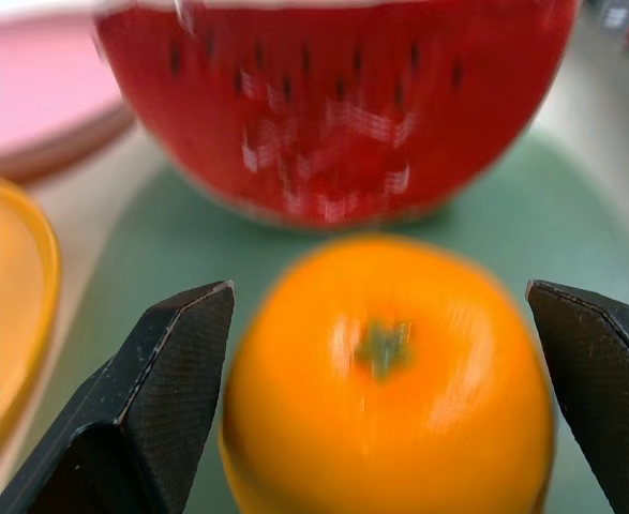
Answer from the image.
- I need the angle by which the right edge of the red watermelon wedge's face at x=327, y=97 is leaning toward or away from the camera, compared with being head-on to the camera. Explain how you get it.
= Normal (right, down, forward): (-0.15, 0.52, -0.84)
Result: 7° toward the camera
